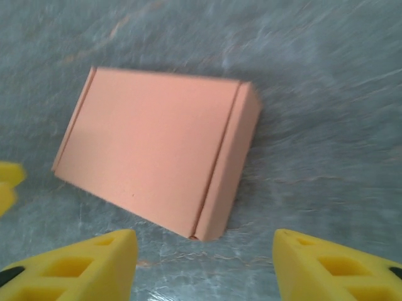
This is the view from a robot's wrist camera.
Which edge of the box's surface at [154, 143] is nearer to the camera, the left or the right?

the right edge

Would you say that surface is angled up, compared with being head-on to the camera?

yes

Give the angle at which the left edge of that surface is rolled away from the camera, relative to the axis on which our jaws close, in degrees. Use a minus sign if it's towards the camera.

24

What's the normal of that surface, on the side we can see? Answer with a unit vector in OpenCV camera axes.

x=-0.42, y=-0.24, z=-0.88

